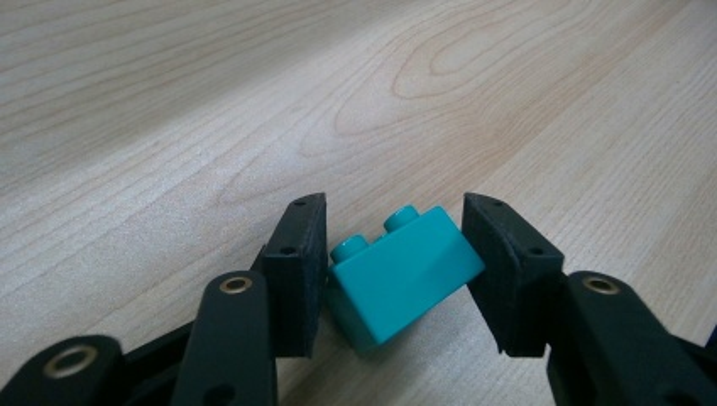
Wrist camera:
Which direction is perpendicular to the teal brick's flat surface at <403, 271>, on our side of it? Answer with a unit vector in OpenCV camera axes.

x=0.26, y=-0.36, z=-0.89

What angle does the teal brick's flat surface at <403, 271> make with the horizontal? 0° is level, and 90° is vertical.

3 deg.

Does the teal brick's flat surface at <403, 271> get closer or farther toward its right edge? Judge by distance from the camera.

Farther.

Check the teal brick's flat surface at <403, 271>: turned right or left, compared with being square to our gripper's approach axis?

Right.

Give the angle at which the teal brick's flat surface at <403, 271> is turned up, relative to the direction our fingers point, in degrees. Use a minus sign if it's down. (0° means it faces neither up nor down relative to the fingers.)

40

